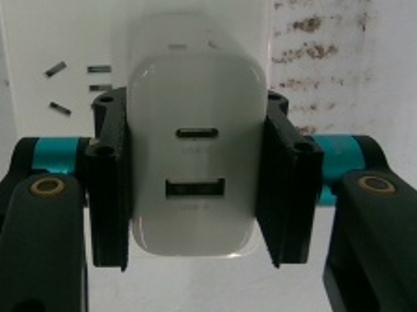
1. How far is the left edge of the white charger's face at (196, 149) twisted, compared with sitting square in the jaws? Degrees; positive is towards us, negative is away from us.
2
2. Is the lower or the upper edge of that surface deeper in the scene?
lower
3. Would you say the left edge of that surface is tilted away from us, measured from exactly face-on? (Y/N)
N
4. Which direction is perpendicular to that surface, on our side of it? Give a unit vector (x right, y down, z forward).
(0.18, 0.43, -0.88)
